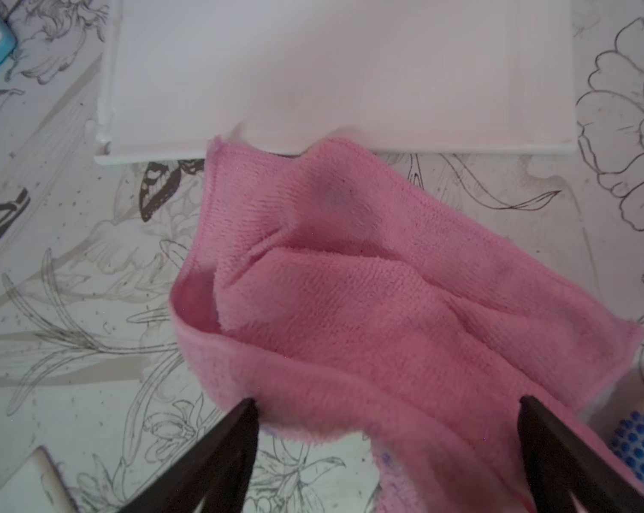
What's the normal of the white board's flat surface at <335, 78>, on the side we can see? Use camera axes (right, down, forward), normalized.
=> x=-0.33, y=-0.09, z=-0.94
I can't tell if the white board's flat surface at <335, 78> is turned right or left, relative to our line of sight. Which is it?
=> left
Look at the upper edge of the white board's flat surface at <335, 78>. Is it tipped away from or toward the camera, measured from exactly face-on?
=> away from the camera
